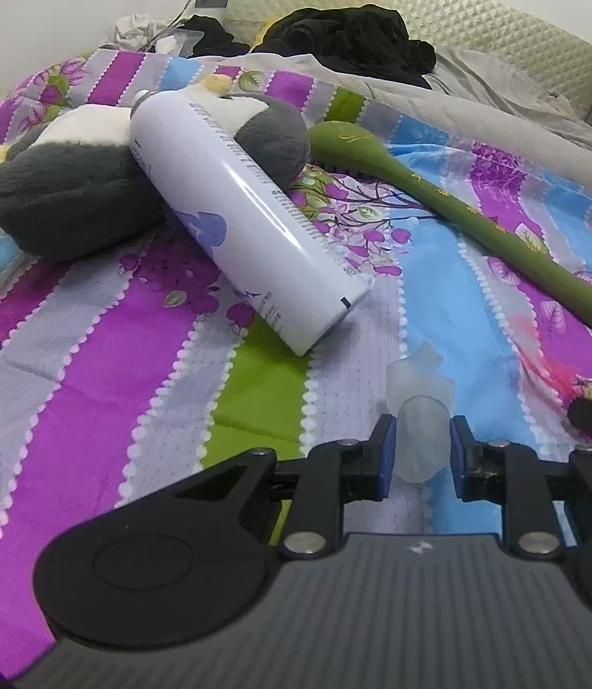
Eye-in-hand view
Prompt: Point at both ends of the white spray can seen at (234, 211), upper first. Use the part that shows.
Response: (142, 97) and (335, 324)

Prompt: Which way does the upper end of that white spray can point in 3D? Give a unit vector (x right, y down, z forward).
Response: (-0.68, -0.73, 0.10)

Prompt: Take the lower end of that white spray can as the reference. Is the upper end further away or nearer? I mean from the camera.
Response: further away

